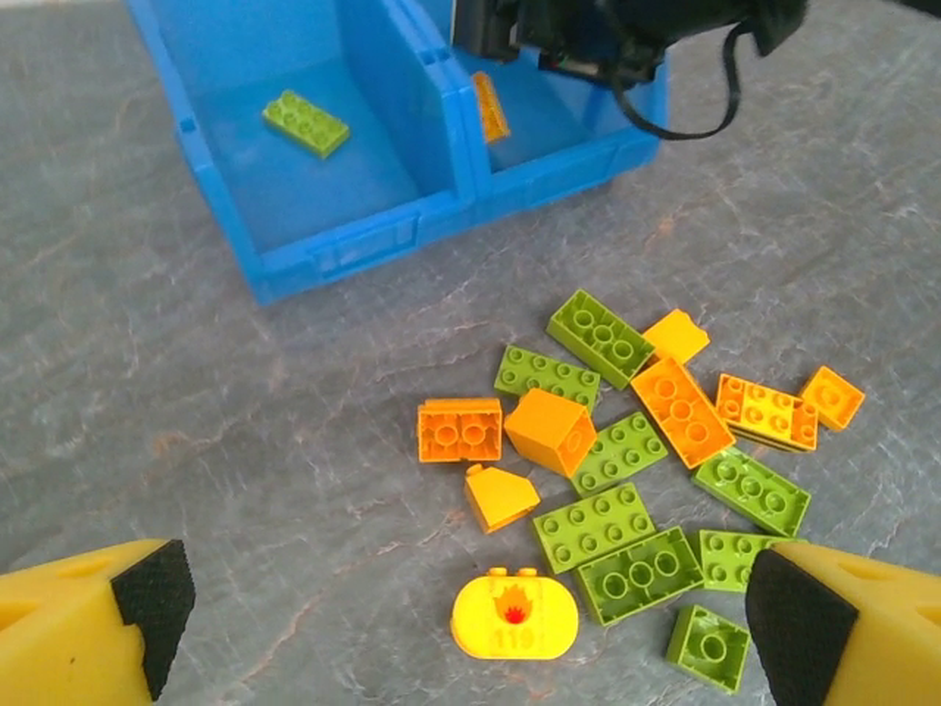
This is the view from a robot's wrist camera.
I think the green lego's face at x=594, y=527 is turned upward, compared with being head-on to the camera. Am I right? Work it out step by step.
Normal (right, down, forward): x=0.06, y=-0.46, z=-0.89
Result: yes
